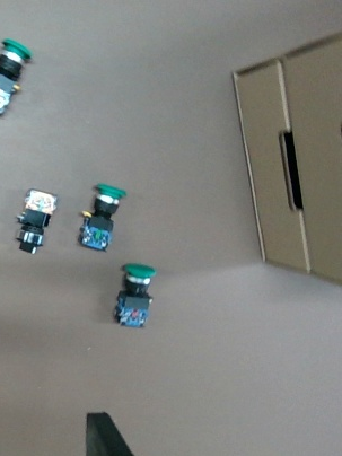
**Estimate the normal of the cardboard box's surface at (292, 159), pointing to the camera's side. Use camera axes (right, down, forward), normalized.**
(-0.90, 0.25, -0.36)

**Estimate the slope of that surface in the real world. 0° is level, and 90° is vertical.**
89°

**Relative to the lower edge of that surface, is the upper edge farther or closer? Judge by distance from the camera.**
closer

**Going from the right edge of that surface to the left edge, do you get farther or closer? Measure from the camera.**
farther

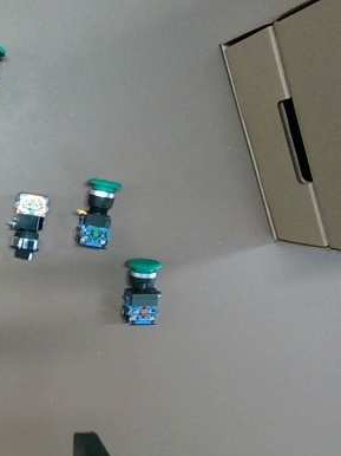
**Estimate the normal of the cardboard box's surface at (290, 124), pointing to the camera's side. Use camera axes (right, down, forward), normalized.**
(-0.86, 0.36, -0.36)

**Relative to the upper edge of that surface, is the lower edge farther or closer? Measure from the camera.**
farther

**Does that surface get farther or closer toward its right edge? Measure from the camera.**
closer

